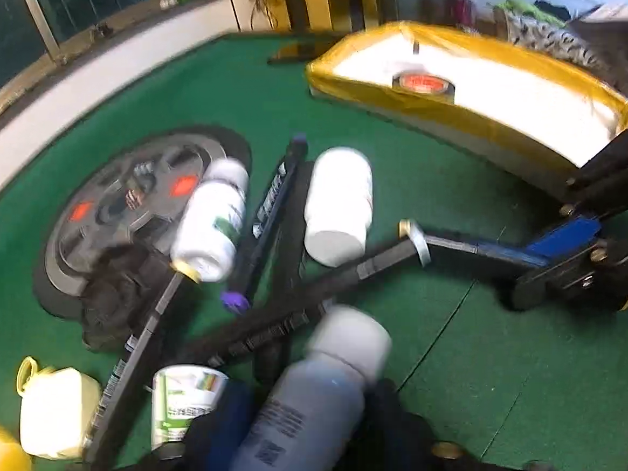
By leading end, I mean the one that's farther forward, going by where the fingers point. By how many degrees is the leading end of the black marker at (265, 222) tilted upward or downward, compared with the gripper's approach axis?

upward by 47 degrees

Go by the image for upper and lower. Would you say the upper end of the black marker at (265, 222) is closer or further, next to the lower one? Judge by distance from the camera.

further

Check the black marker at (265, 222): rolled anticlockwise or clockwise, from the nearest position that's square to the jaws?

clockwise

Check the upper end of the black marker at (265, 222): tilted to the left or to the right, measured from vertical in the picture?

to the right

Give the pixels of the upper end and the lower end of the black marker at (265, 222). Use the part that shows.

(303, 134) and (230, 311)

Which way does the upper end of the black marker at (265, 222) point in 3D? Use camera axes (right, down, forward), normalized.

x=0.22, y=-0.75, z=0.62

